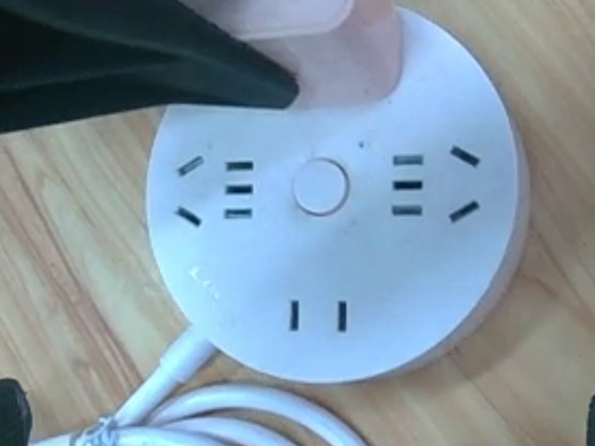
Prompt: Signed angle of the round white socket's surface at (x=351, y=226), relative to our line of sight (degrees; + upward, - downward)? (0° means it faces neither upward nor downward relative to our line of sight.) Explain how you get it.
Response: Normal (right, down, forward): (-0.32, -0.10, -0.94)
Result: 6

